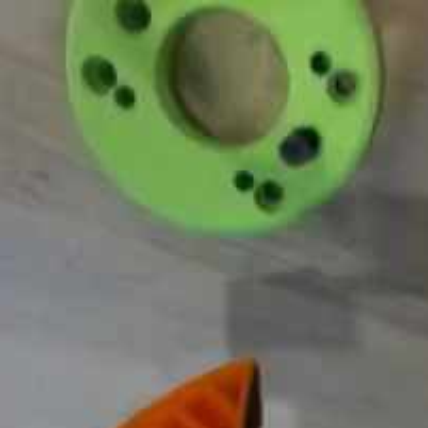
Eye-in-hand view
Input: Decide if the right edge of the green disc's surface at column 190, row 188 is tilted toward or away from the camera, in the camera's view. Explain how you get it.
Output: Normal (right, down, forward): x=-0.17, y=0.23, z=-0.96
Result: toward
